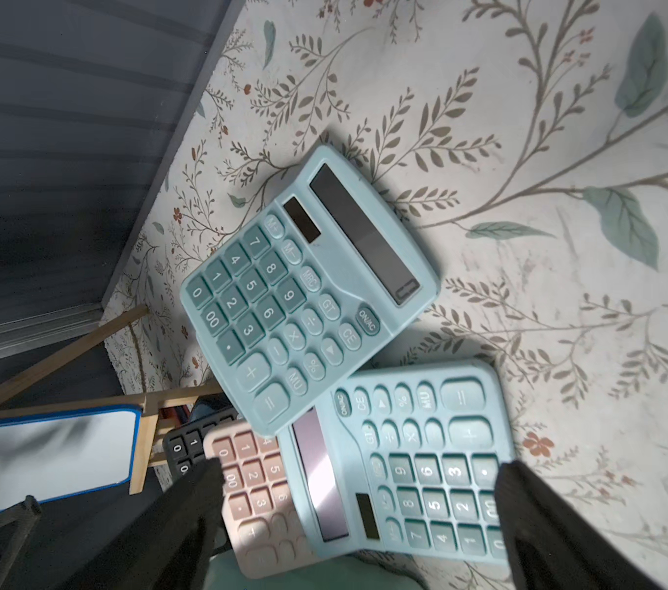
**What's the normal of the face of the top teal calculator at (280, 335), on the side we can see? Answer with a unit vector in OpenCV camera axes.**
[-0.28, -0.13, -0.95]

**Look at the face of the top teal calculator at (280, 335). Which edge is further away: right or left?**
The left edge.

